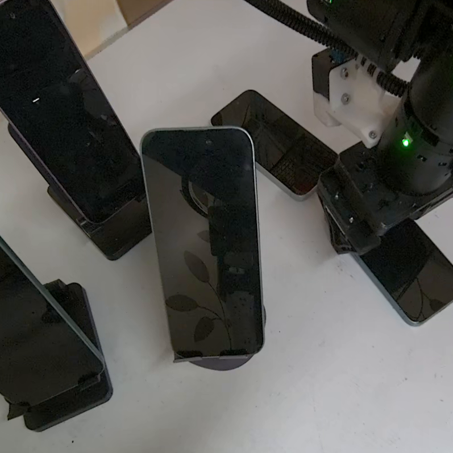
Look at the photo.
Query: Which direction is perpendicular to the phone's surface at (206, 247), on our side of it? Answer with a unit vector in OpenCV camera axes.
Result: [-0.08, 0.16, -0.98]
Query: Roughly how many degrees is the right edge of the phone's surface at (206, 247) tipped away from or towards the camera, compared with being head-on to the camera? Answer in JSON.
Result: {"direction": "towards", "degrees": 8}
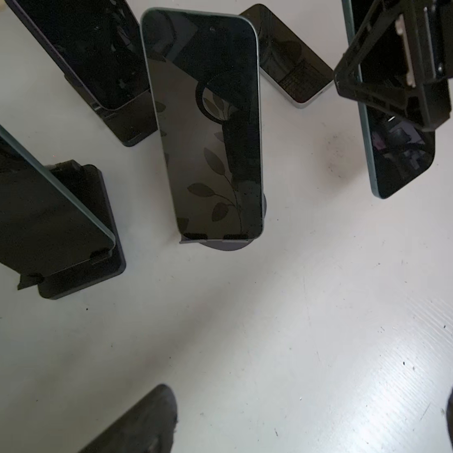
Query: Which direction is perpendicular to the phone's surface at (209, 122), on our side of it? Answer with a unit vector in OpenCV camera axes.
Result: [-0.13, 0.44, -0.89]
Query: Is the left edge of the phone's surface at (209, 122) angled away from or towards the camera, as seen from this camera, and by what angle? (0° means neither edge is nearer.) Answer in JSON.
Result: {"direction": "away", "degrees": 11}
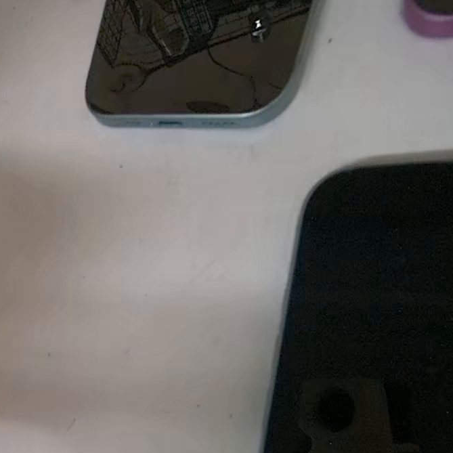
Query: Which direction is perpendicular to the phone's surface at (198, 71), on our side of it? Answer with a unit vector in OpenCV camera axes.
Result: [-0.20, -0.33, -0.92]
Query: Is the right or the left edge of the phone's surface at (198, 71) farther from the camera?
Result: left
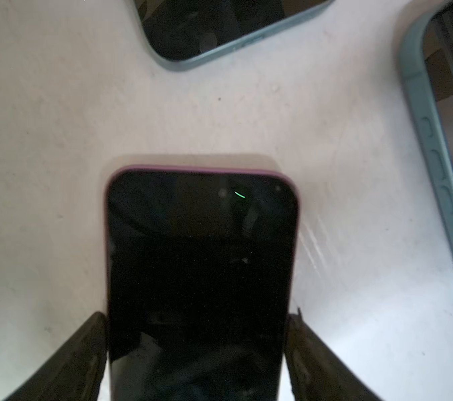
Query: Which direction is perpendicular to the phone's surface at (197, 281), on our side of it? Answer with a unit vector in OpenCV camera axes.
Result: [0.14, 0.17, -0.98]
